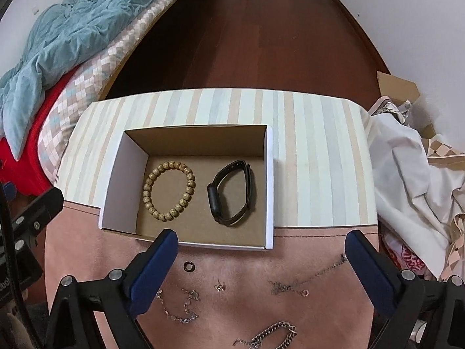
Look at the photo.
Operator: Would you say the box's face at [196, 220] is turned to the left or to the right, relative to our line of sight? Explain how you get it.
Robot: Normal (right, down, forward): x=-0.12, y=-0.33, z=-0.94
Result: To the left.
